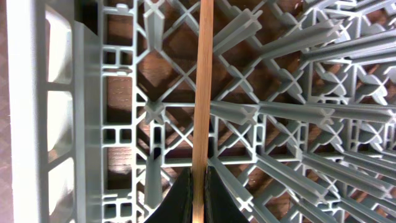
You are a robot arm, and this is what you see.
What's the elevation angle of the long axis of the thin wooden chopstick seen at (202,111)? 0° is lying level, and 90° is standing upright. 0°
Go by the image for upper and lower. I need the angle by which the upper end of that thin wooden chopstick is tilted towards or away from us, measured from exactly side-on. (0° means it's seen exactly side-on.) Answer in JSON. {"direction": "towards", "degrees": 4}
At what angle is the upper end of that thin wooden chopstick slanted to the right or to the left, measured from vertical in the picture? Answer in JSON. {"direction": "right", "degrees": 3}
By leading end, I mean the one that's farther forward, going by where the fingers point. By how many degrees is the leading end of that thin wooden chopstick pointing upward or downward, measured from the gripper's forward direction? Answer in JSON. {"direction": "up", "degrees": 68}
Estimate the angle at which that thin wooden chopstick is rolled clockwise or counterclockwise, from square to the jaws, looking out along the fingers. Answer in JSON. {"direction": "CW", "degrees": 3}
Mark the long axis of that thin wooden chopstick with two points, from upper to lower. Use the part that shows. (208,0) and (196,222)
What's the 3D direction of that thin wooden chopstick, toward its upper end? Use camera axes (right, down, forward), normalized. [0.06, -1.00, -0.05]
